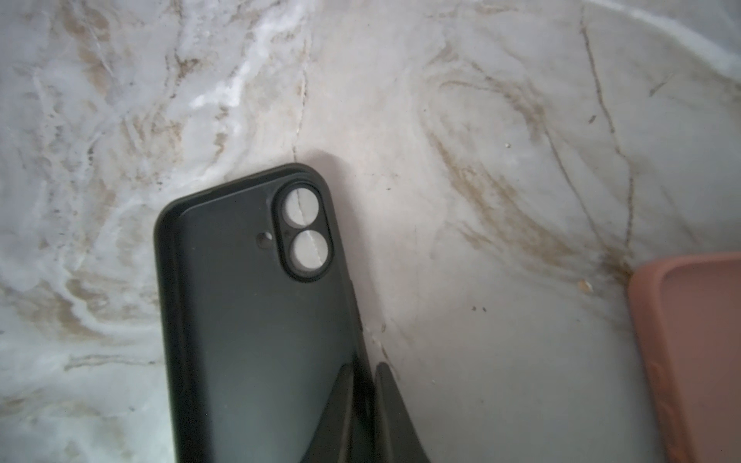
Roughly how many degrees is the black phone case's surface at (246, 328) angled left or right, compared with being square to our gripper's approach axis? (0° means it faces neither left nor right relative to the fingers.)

7° left

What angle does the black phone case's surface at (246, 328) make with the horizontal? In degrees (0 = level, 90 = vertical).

1°

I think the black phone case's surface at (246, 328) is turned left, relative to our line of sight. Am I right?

yes

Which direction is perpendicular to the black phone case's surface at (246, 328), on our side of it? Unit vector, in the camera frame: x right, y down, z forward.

(-0.08, -0.16, -0.98)

